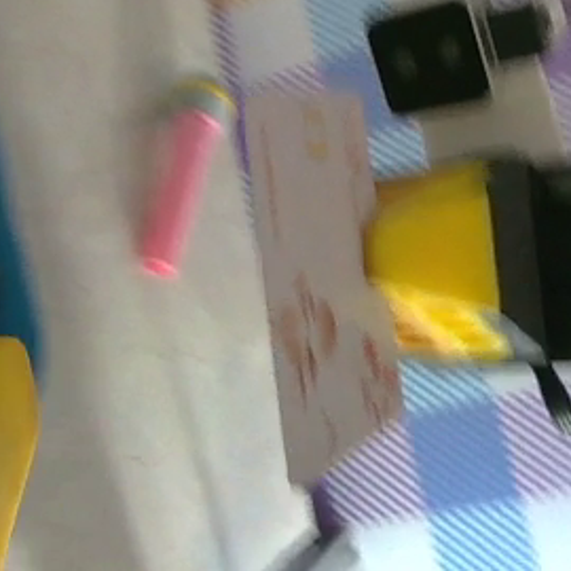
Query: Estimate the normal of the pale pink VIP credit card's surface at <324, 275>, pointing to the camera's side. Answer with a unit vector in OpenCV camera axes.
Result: x=0.79, y=-0.05, z=-0.61
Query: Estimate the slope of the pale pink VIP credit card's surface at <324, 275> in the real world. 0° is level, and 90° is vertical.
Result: 16°.
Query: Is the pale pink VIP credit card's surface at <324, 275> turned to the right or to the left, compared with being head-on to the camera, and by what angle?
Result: To the right by 55°.
